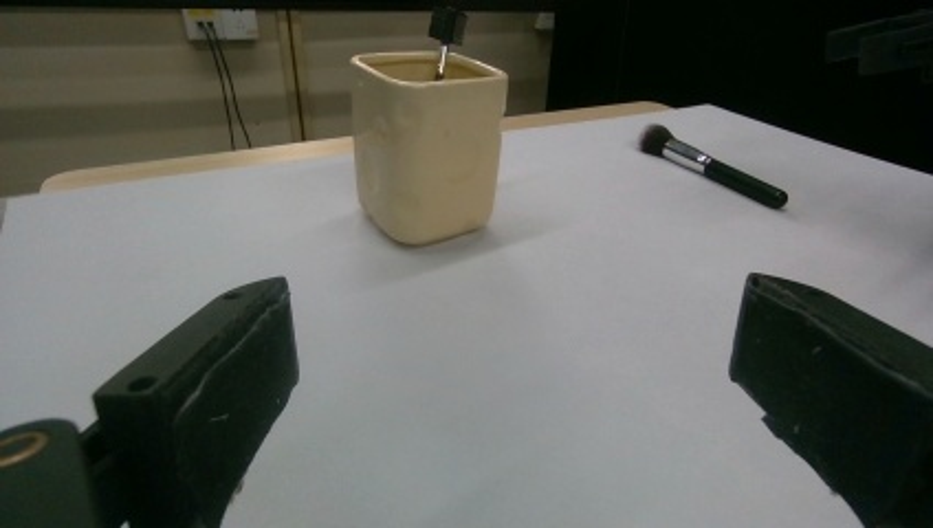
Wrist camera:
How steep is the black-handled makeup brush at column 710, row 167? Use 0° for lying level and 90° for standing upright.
2°

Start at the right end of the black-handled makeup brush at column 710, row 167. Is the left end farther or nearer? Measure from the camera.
farther

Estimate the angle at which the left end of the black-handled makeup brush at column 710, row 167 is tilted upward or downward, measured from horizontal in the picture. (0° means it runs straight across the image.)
26° upward

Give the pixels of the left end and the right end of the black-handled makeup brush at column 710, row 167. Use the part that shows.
column 643, row 134 and column 784, row 204

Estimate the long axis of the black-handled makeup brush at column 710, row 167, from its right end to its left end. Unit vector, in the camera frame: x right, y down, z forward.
(-0.50, -0.54, 0.67)

